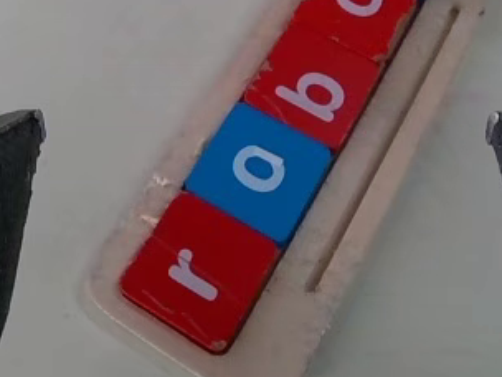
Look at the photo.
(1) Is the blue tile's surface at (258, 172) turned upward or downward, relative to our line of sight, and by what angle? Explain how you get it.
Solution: Normal (right, down, forward): x=0.11, y=-0.30, z=-0.95
Result: up by 19°
